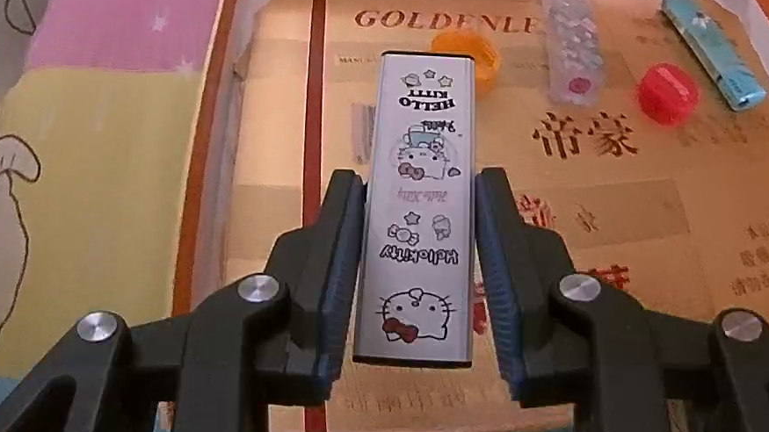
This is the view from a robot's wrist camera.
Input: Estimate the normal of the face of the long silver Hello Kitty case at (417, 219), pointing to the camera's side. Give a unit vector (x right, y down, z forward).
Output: [-0.02, -0.30, -0.95]
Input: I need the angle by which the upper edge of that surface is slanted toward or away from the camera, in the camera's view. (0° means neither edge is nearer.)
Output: away by 17 deg
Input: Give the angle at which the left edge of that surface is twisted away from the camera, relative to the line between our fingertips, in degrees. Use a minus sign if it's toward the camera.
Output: -2
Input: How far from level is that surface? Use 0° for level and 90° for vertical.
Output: 12 deg
